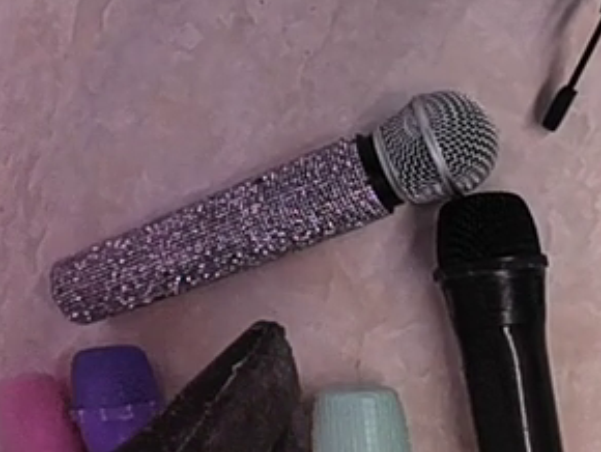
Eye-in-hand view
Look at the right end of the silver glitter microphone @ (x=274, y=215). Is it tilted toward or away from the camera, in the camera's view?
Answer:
toward
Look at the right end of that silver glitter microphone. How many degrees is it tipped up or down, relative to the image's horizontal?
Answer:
up by 22 degrees
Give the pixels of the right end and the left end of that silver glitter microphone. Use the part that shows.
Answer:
(x=492, y=122) and (x=54, y=302)
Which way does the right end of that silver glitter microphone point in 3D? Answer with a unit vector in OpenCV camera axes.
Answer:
[0.87, -0.37, -0.32]
